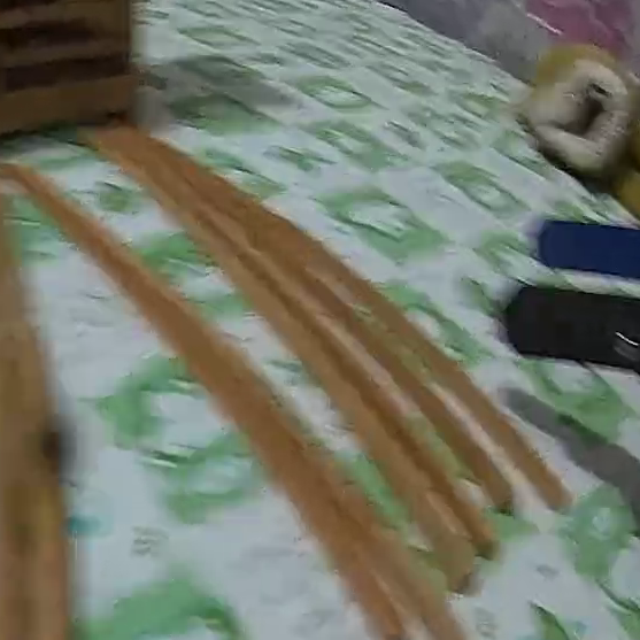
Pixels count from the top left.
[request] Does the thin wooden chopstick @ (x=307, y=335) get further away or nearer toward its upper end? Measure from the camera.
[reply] further away
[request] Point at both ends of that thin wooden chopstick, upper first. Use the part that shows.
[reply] (x=97, y=127) and (x=478, y=575)
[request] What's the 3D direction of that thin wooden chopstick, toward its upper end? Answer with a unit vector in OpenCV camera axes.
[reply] [-0.58, -0.61, 0.55]
